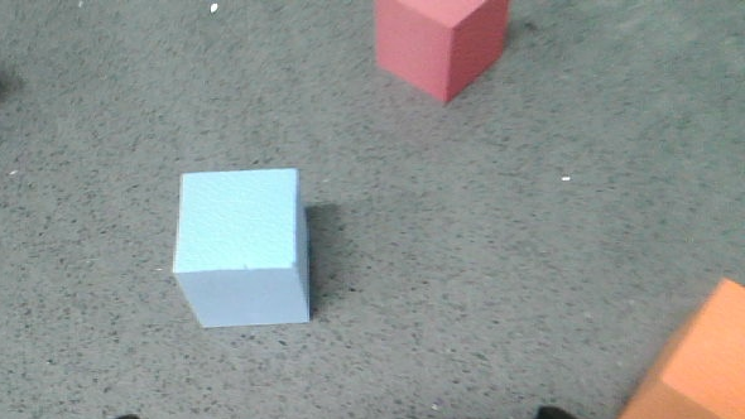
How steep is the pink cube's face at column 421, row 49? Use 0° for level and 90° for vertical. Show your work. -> Normal (right, down, forward): [-0.66, 0.63, -0.42]
Up: [-0.02, -0.59, -0.81]
Result: 89 degrees
